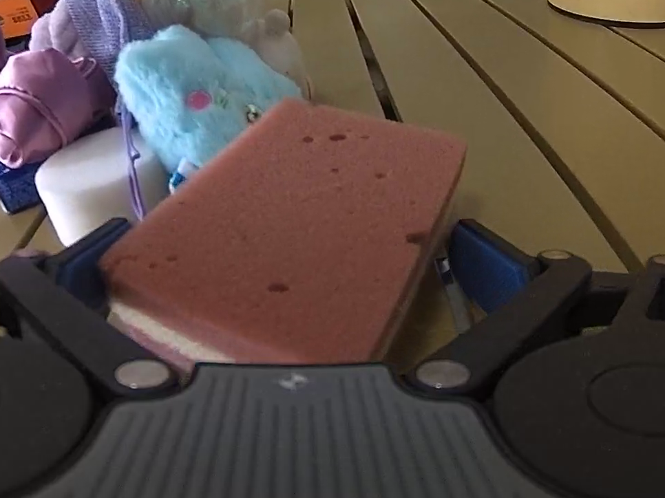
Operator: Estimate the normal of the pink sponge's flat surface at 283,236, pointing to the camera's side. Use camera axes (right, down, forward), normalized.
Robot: [0.02, -0.70, -0.71]
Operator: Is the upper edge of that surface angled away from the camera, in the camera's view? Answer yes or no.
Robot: yes
